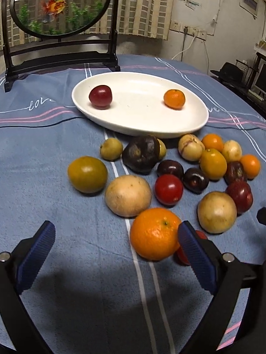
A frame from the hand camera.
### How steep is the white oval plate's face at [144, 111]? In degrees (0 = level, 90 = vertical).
1°.

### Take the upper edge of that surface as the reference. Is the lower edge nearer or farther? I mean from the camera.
Nearer.

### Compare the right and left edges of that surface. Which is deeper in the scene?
The right edge.

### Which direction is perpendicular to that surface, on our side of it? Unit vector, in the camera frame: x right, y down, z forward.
x=0.14, y=-0.60, z=-0.79

